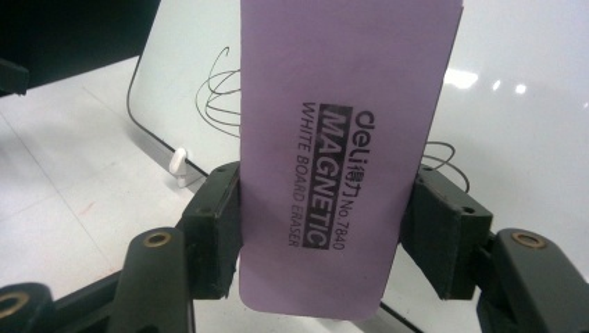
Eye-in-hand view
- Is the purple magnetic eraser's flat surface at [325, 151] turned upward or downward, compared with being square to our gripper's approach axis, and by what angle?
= downward by 1°
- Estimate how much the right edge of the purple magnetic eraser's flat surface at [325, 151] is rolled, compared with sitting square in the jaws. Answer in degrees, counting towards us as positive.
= 1
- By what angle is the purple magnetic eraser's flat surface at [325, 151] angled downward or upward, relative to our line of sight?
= downward by 16°
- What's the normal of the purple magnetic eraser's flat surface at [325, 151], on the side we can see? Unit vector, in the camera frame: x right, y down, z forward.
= x=0.00, y=0.32, z=-0.95
